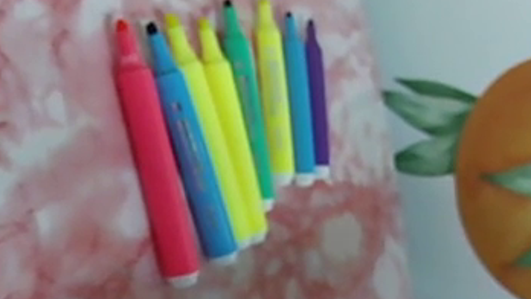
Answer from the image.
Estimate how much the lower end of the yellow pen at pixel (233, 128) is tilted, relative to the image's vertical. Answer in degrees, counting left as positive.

-15

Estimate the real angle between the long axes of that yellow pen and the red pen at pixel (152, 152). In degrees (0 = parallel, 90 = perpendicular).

3°

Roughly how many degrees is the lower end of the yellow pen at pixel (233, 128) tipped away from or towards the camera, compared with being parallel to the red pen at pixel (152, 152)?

towards the camera by 3°

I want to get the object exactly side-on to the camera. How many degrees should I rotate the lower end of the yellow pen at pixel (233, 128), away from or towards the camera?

turn it towards the camera by 1°

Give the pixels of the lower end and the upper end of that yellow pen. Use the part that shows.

(262, 240) and (202, 18)

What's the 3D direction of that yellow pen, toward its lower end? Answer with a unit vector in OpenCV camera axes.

x=0.24, y=0.97, z=0.07

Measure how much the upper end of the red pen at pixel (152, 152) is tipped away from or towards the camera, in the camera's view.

towards the camera by 5°

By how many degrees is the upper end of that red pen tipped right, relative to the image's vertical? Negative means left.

-14

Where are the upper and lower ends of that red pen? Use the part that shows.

(118, 20) and (184, 286)

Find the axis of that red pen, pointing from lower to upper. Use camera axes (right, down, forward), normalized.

x=-0.20, y=-0.97, z=-0.11

